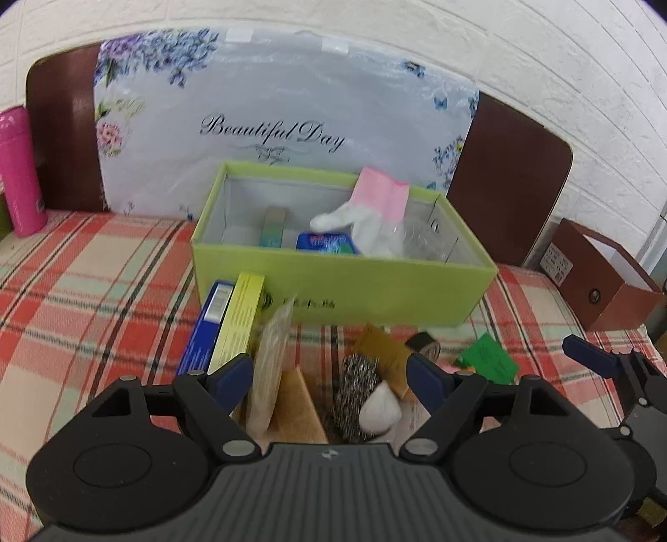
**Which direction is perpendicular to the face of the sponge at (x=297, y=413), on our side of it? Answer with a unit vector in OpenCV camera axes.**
(-0.49, -0.48, -0.73)

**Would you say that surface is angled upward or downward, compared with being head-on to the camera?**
up

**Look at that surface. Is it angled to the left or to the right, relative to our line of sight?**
left

